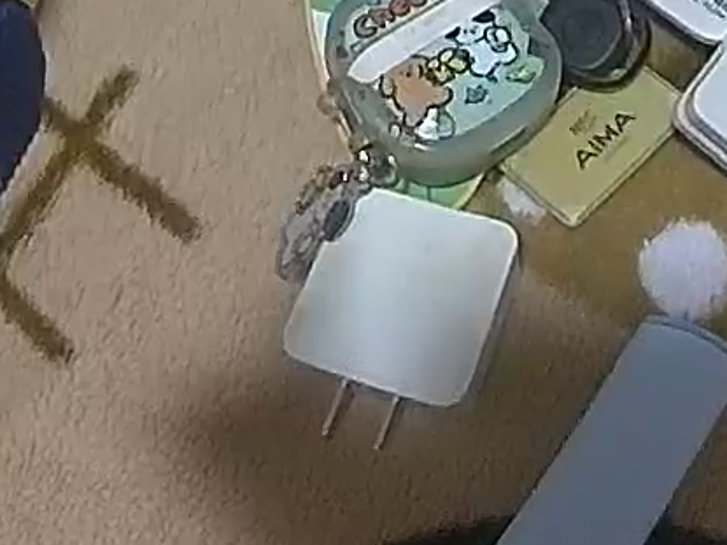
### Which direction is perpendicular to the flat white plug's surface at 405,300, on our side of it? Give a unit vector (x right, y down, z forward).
x=-0.13, y=-0.32, z=-0.94

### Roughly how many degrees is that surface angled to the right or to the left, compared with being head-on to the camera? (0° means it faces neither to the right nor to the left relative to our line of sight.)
6° left

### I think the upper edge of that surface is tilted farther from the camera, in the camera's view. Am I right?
yes

